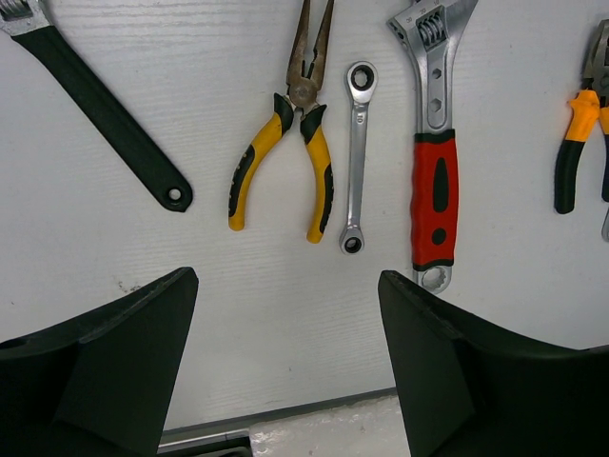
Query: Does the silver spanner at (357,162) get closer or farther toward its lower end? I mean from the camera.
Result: farther
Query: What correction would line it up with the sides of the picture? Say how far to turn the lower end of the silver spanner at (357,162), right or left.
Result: turn it right by 3 degrees
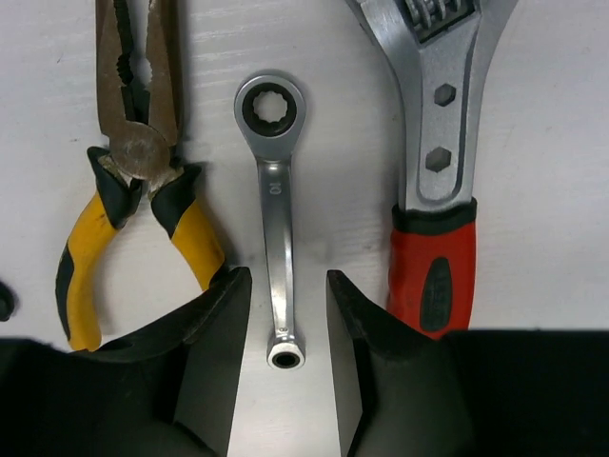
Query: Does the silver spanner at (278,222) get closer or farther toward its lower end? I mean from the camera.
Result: farther
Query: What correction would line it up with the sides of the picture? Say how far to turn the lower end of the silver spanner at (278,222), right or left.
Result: turn it left by 4 degrees
